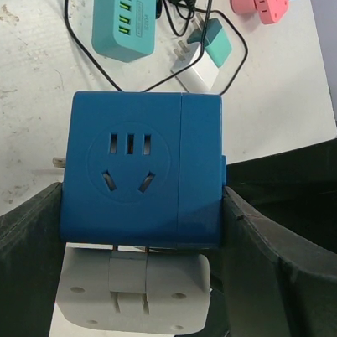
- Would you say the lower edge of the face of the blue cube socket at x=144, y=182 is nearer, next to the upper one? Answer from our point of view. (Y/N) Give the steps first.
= Normal (right, down, forward): [0.00, -0.27, -0.96]
Result: Y
